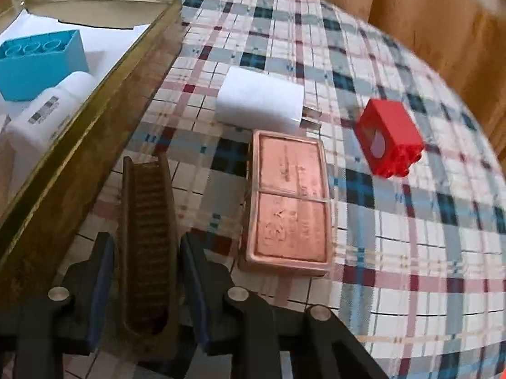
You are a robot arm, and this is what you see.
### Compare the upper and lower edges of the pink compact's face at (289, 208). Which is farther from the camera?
upper

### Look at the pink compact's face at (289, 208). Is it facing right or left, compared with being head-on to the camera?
right

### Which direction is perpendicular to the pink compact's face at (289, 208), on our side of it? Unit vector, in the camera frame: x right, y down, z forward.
[0.21, -0.50, -0.84]

